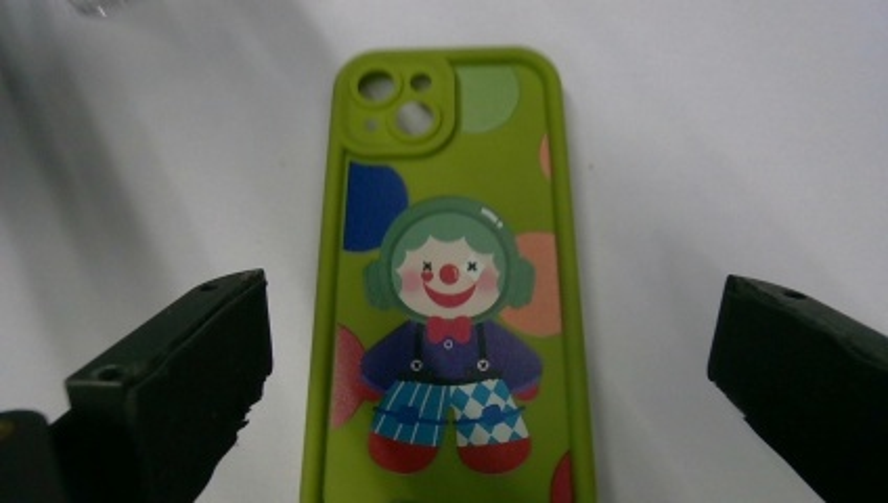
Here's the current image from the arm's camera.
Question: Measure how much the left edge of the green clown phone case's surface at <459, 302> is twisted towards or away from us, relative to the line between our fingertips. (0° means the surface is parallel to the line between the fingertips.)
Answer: 3° away

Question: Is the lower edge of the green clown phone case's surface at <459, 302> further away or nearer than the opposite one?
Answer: nearer

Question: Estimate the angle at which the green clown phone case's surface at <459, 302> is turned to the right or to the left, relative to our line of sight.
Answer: 1° left

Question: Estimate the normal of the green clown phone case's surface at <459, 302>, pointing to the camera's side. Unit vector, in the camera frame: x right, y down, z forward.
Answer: x=-0.04, y=-0.28, z=-0.96

